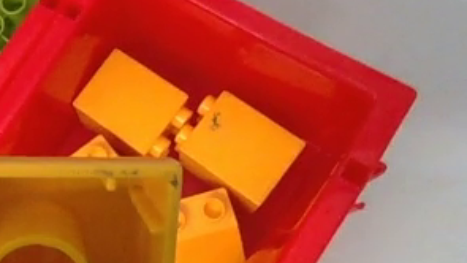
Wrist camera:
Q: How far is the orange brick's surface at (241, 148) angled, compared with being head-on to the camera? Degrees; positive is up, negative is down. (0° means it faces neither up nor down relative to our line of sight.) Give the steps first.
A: Normal (right, down, forward): x=0.11, y=-0.25, z=-0.96
Result: 13
